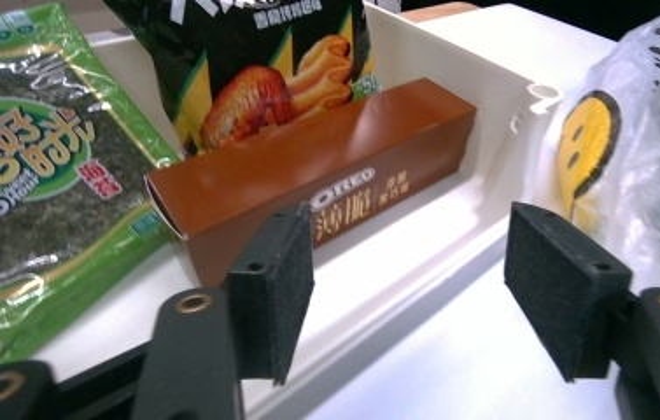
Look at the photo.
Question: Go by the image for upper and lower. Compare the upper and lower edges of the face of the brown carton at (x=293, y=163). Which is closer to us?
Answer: Lower

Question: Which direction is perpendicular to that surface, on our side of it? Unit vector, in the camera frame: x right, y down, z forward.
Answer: [0.01, -0.67, -0.74]

